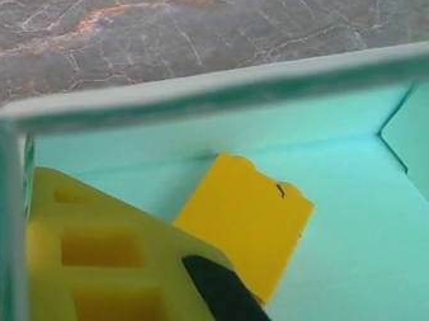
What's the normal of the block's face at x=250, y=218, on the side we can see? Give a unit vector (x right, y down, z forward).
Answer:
x=0.29, y=-0.33, z=-0.90
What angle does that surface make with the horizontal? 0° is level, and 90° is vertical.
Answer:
13 deg
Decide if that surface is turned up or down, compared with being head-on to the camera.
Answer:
up
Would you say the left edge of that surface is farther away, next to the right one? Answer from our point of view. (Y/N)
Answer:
N
